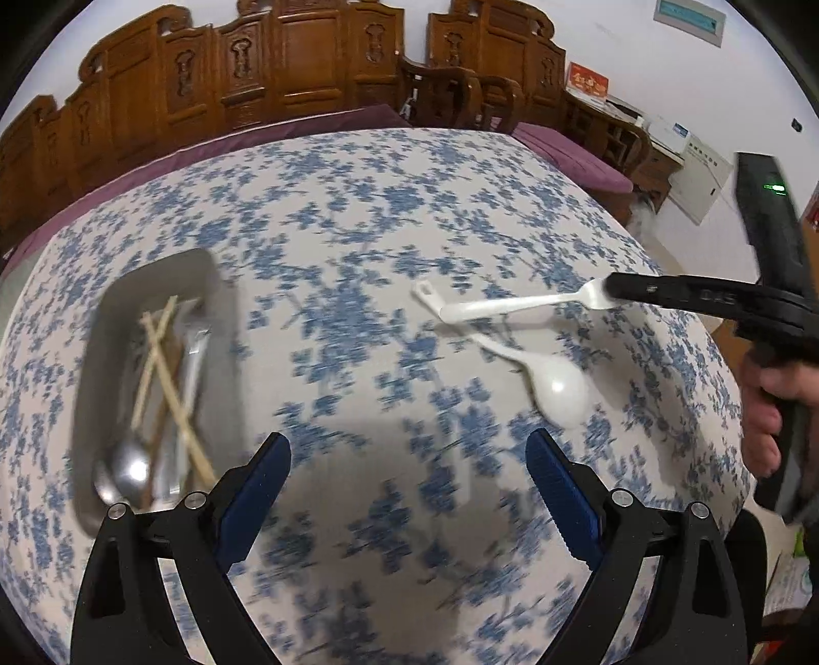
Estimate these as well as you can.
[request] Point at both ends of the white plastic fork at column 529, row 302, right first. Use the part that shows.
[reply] column 622, row 290 and column 435, row 316
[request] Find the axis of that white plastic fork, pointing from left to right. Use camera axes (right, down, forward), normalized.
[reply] (0.98, -0.16, -0.09)
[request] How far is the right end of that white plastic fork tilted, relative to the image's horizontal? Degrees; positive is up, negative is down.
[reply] 8
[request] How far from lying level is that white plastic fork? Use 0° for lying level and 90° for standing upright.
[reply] 16°
